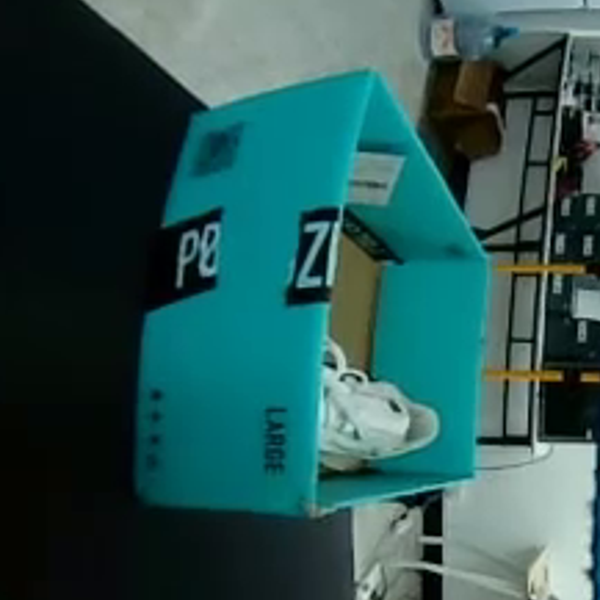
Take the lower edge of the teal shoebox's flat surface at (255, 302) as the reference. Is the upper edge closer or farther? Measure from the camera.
Farther.
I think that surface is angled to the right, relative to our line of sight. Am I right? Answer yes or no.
No.
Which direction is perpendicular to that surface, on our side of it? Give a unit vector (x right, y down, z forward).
[-0.52, -0.23, -0.83]
